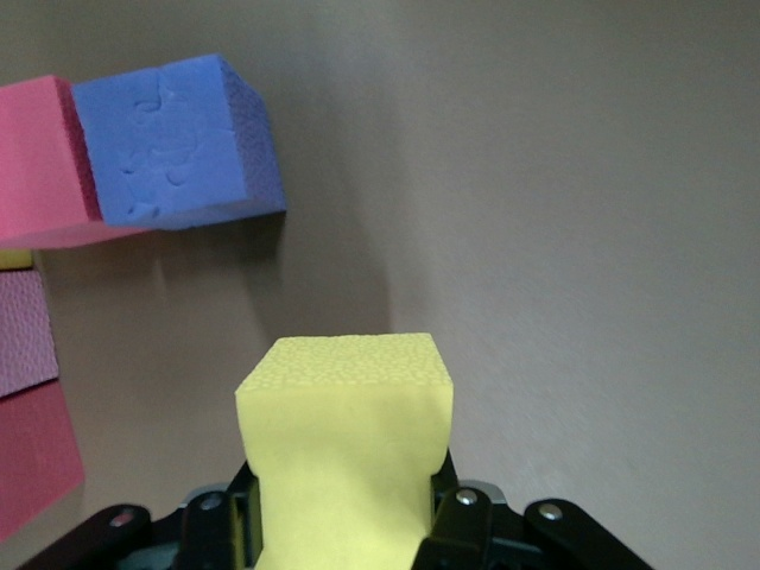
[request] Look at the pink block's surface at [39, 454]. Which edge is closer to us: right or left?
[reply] left
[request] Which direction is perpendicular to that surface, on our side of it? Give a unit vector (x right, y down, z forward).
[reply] (0.99, -0.16, -0.06)
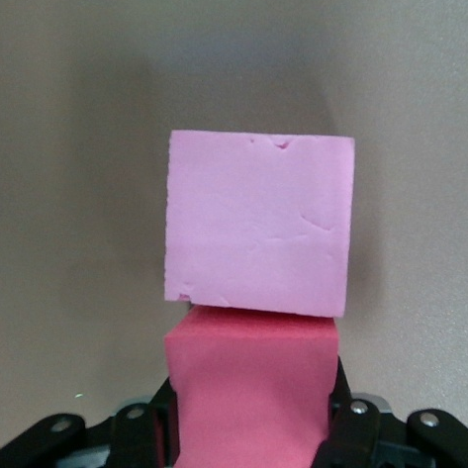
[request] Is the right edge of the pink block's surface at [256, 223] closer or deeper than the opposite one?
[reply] closer
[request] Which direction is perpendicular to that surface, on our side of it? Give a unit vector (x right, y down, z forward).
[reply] (-0.27, 0.05, -0.96)
